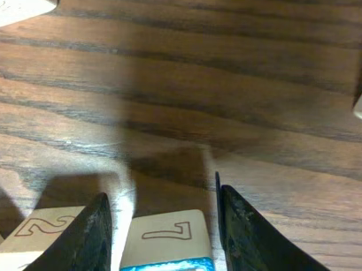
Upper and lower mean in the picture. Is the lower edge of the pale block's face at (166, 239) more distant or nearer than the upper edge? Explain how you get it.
Normal (right, down, forward): (-0.12, -0.96, -0.26)
Result: nearer
